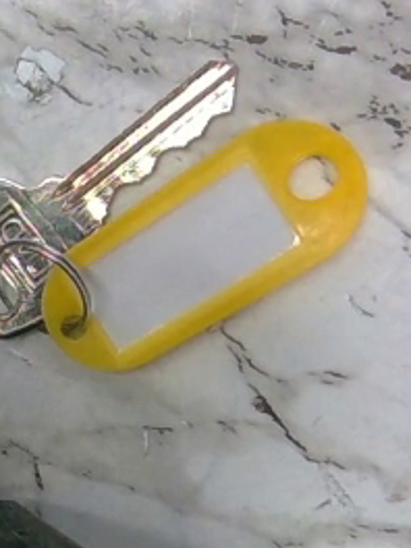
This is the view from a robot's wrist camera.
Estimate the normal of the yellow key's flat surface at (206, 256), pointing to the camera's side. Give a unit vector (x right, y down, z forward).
(0.00, 0.04, -1.00)
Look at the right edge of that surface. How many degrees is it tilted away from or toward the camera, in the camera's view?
0 degrees
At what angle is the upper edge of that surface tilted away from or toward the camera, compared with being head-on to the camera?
toward by 1 degree
